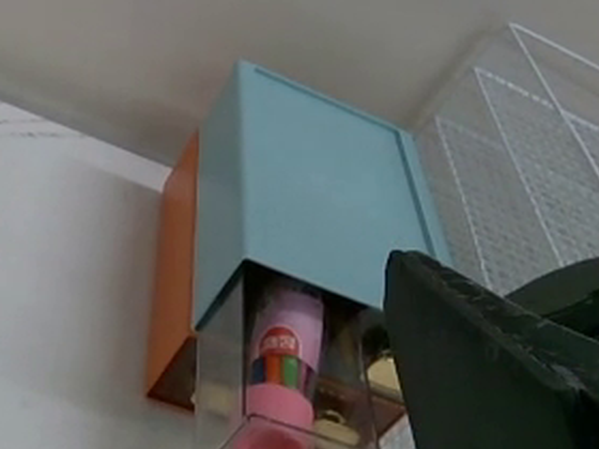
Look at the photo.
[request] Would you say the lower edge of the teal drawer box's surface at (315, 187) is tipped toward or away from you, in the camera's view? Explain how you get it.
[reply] Normal (right, down, forward): (0.51, -0.68, -0.53)
Result: Toward
